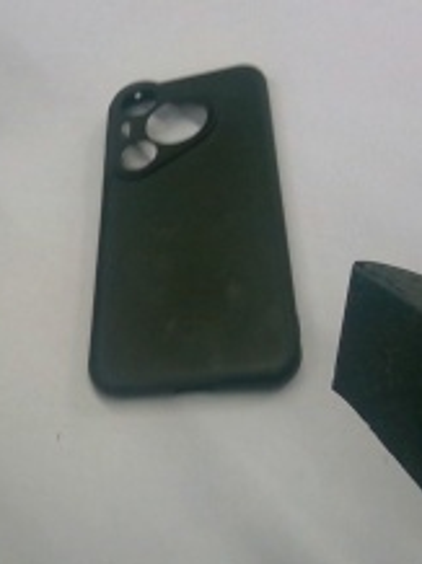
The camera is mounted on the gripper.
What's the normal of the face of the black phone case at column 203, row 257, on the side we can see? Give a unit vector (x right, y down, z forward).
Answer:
(-0.16, -0.52, -0.84)
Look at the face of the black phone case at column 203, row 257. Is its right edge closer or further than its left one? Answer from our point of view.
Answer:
closer
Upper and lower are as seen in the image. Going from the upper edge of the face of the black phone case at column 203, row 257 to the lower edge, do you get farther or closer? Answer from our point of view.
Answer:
closer
